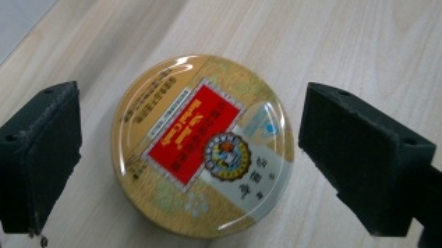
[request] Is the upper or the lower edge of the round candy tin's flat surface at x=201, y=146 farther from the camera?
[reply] Upper
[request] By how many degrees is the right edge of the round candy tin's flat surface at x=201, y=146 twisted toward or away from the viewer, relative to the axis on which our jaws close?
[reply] 0°
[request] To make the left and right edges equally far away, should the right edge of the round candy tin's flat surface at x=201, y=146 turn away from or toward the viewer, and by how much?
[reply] Turn it 7° toward the viewer
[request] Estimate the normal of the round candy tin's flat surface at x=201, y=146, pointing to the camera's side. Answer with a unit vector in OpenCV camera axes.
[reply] x=0.18, y=-0.23, z=-0.96
